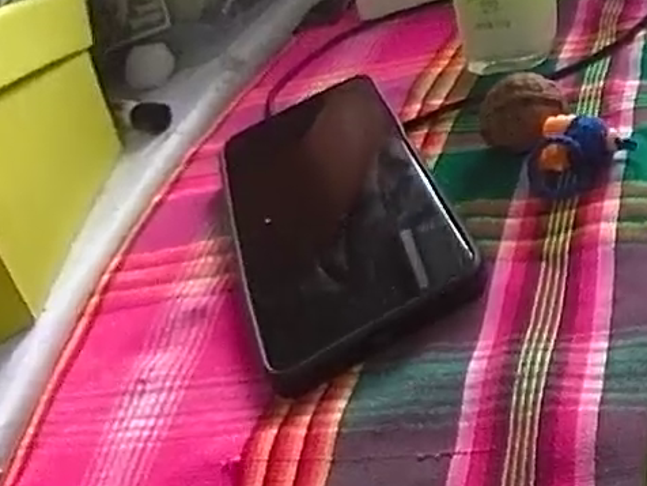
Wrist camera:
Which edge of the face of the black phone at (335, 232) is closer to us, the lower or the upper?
The lower edge
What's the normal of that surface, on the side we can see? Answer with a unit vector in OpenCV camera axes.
[-0.36, -0.75, -0.55]
